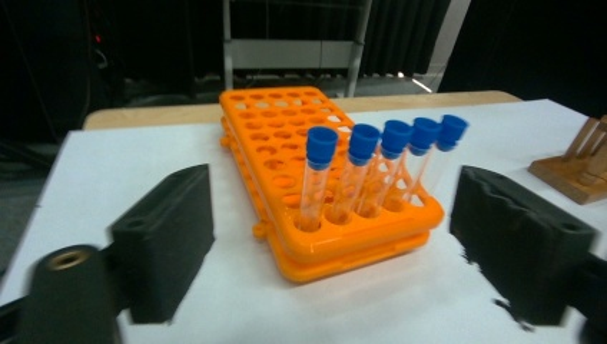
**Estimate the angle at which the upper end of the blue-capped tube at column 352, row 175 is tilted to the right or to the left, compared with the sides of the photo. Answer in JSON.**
{"direction": "right", "degrees": 18}

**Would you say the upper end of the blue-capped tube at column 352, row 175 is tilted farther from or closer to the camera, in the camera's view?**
closer

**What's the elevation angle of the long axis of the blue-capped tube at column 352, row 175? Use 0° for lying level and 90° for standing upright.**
81 degrees

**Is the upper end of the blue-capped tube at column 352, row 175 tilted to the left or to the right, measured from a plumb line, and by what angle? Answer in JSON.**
{"direction": "right", "degrees": 3}

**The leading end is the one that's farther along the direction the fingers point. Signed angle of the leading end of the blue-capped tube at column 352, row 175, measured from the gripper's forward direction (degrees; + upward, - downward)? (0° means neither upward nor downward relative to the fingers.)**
-63

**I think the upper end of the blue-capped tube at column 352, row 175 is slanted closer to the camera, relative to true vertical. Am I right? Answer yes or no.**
yes

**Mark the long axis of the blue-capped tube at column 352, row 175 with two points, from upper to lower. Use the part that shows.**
column 368, row 125 and column 336, row 224

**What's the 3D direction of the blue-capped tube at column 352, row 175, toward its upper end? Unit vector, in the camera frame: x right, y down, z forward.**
(0.11, -0.71, -0.70)

